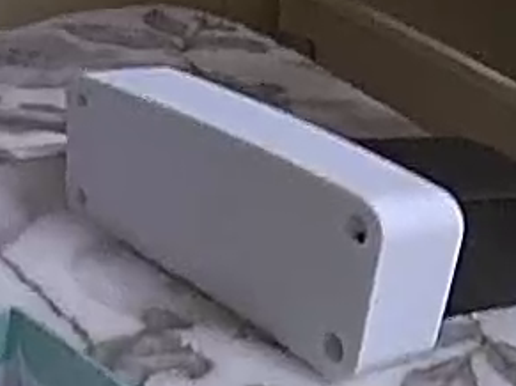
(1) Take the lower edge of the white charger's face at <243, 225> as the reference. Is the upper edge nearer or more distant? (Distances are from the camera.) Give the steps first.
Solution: Normal (right, down, forward): [-0.73, 0.12, -0.67]
Result: nearer
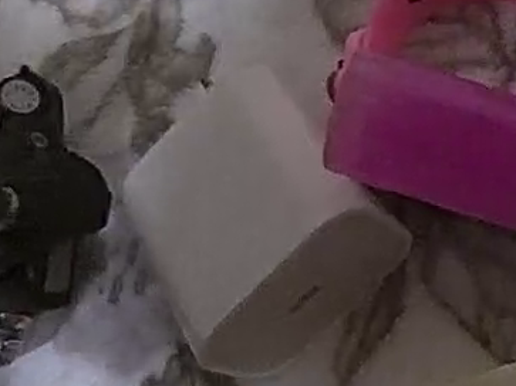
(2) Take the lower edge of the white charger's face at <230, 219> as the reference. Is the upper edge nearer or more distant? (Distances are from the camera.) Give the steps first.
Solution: Normal (right, down, forward): [-0.58, -0.30, -0.75]
Result: more distant
